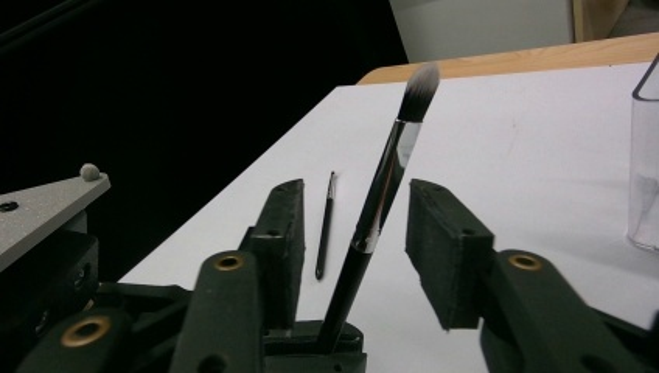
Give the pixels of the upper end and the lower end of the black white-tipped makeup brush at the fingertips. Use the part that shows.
(430, 61) and (322, 353)
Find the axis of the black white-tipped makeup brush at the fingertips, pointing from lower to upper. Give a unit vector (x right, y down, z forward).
[0.23, -0.85, -0.48]
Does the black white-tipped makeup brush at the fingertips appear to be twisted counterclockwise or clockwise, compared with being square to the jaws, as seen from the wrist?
clockwise
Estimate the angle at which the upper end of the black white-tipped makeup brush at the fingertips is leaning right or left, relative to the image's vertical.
right by 20°
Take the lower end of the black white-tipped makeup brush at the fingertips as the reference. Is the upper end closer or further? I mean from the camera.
closer
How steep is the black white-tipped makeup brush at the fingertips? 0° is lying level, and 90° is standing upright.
49°
